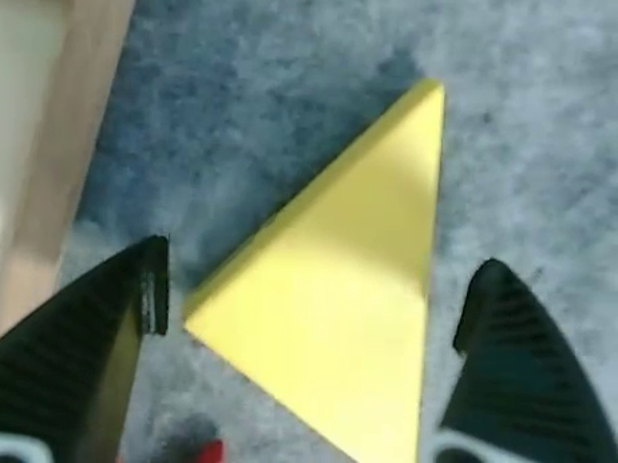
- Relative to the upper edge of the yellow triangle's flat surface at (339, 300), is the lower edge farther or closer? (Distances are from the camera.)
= Farther
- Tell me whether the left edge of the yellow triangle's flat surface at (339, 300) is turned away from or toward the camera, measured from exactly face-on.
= Toward
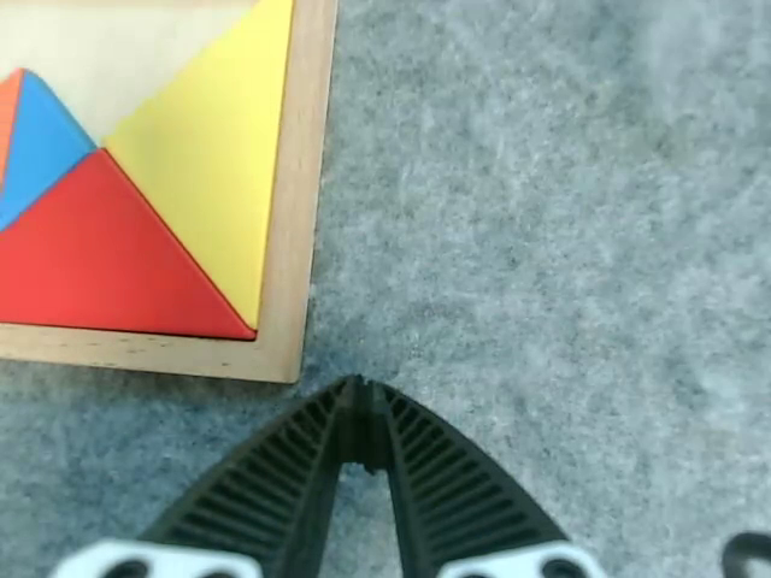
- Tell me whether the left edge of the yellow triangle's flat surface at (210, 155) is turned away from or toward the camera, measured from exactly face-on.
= Away
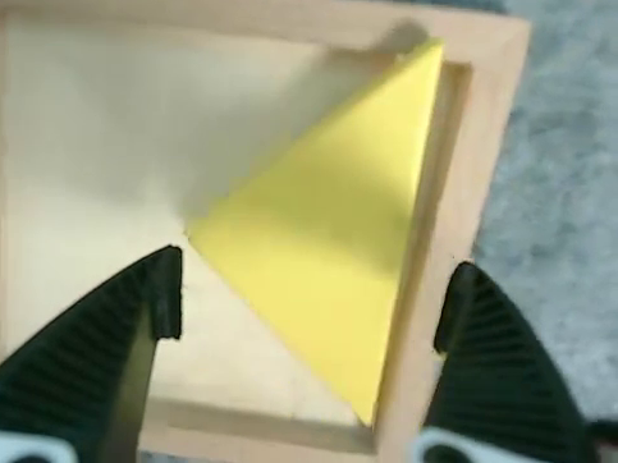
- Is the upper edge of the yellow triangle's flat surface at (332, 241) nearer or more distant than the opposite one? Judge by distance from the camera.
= Nearer
